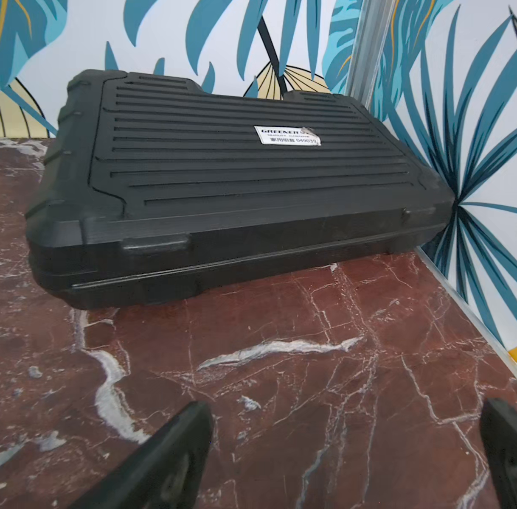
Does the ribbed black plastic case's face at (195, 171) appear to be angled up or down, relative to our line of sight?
up

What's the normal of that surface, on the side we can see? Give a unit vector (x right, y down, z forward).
x=0.04, y=-0.69, z=-0.72

